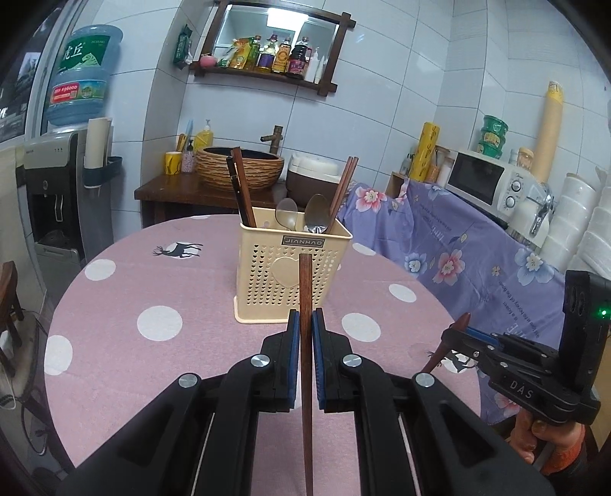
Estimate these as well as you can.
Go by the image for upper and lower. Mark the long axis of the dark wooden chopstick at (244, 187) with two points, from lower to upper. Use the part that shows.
(253, 227) and (235, 147)

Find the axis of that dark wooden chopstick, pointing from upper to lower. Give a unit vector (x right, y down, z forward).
[0.11, 0.83, 0.55]

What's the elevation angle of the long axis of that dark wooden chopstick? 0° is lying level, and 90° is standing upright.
70°

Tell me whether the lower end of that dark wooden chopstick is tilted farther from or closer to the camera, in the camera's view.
farther

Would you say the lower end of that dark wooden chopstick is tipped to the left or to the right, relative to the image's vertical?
right

